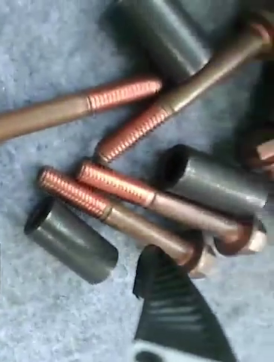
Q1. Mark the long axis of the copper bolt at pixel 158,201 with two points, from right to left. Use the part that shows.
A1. 250,240 and 80,168

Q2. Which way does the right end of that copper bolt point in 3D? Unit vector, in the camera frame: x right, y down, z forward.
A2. x=0.84, y=0.37, z=0.39

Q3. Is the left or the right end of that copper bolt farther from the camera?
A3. Right.

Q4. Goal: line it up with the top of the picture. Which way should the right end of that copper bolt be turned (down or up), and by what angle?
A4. Turn it up by 23 deg.

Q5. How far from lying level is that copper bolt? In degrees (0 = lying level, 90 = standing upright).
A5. 6 deg.

